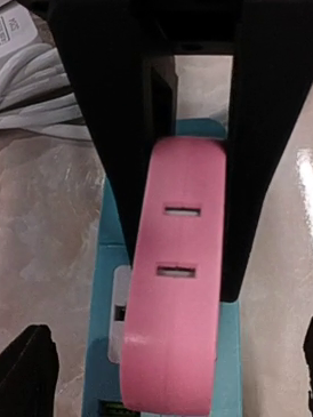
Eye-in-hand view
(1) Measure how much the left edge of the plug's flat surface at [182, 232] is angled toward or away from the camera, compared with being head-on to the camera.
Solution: away by 1 degree
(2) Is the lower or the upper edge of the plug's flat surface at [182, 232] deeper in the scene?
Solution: upper
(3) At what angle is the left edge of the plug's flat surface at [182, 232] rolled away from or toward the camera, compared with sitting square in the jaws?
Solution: away by 1 degree
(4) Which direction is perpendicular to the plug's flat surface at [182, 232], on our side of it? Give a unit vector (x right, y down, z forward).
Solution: (-0.07, -0.47, -0.88)
